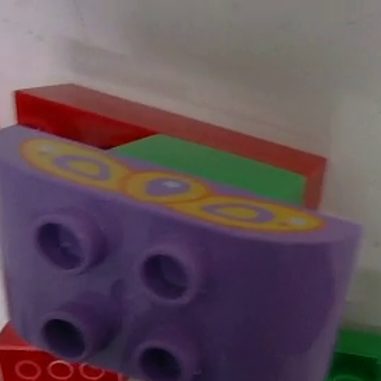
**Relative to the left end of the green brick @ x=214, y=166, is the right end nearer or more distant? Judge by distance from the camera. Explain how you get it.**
Ends: right x=305, y=191; left x=113, y=137
Axis, left to right (right, down, forward): x=0.92, y=0.23, z=-0.33
Result: Nearer.

